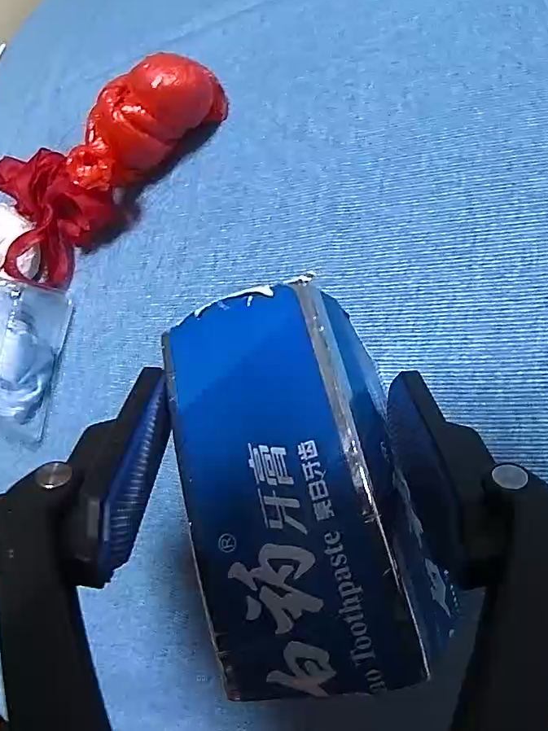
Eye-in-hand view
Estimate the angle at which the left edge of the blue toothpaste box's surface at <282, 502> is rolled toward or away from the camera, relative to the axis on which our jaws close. 17° away
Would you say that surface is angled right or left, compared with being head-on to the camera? left
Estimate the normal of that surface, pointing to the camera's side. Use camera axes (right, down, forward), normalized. (-0.30, -0.39, -0.87)
